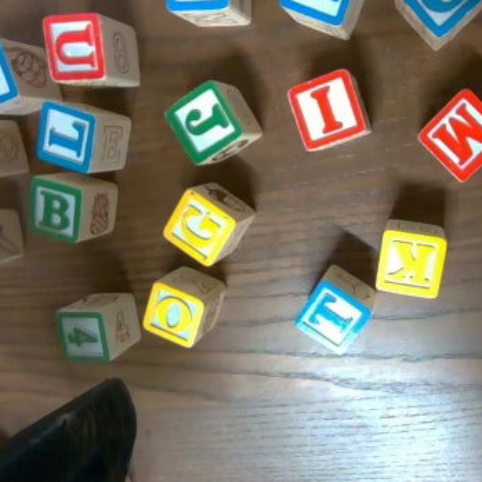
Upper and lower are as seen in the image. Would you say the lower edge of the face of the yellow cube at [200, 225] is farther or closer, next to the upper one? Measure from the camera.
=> farther
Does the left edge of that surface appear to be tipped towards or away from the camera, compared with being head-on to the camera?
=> away from the camera
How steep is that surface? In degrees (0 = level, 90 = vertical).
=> 2°
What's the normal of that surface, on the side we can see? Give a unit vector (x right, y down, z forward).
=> x=-0.34, y=0.24, z=-0.91
